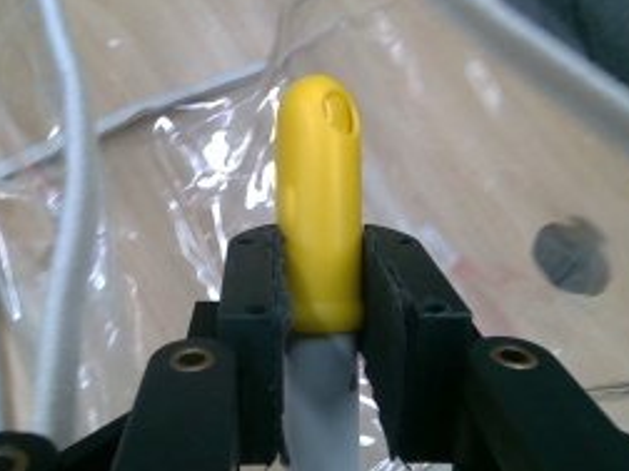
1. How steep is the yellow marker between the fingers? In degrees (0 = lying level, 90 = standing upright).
8 degrees
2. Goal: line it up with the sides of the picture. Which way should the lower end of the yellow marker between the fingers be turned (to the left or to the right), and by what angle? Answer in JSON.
{"turn": "left", "degrees": 2}
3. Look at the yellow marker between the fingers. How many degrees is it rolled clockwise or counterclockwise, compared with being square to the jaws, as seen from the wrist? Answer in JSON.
{"direction": "CCW", "degrees": 2}
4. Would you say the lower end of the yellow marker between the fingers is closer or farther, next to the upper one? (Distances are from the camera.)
closer
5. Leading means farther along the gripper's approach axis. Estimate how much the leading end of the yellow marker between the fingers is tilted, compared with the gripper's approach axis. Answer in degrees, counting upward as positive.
60
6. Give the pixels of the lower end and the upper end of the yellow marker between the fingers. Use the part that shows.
(327, 331) and (316, 75)
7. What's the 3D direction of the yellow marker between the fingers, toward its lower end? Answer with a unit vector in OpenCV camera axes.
x=0.04, y=0.98, z=-0.19
